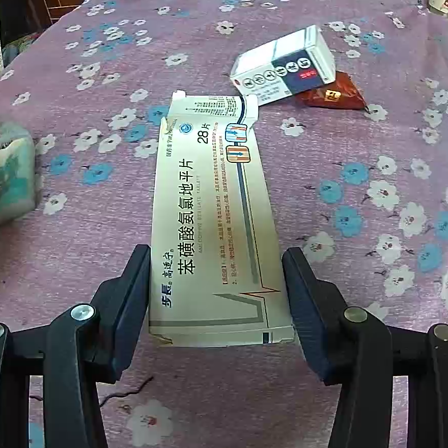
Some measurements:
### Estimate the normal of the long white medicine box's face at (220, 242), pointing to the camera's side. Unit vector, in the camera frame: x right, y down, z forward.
x=0.07, y=-0.51, z=-0.86

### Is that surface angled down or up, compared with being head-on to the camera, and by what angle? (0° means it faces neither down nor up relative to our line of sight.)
up by 28°

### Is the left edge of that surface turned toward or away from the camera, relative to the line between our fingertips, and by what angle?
toward by 3°

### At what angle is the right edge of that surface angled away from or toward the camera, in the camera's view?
away by 4°

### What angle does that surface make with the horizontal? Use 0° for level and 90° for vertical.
7°

